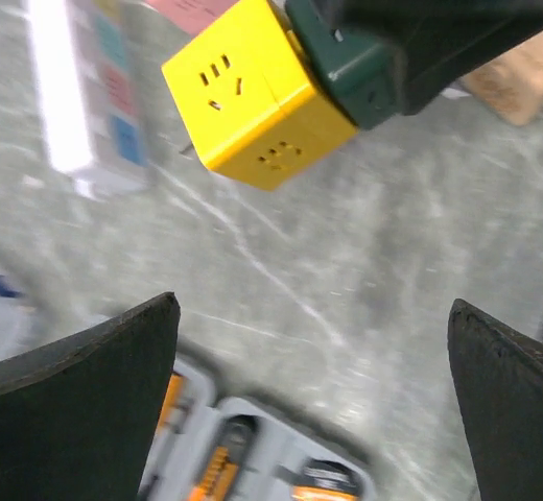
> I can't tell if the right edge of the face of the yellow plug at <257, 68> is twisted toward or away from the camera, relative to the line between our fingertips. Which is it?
toward
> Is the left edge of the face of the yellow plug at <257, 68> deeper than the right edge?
yes
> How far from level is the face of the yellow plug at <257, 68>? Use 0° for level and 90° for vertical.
8 deg
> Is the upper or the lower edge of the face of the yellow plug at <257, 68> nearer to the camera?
lower
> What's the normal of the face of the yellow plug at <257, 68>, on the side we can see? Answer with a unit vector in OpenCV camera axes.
[-0.48, -0.08, -0.87]
